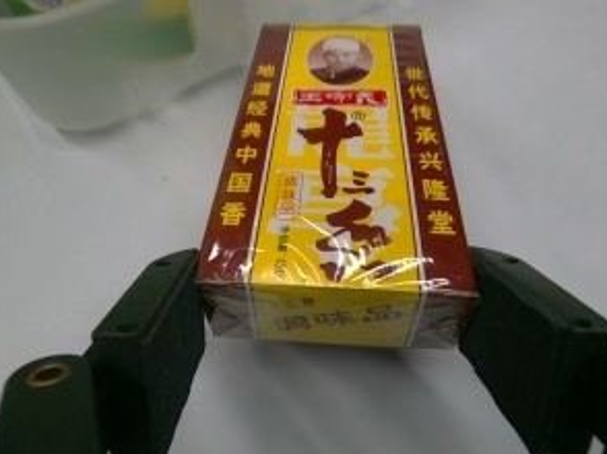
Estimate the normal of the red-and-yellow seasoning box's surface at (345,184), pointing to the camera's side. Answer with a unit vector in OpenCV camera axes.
(-0.01, -0.58, -0.81)
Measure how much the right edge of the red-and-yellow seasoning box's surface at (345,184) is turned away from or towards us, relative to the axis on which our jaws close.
Towards by 2°
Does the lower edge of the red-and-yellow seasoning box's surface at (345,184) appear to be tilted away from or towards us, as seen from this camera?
Towards
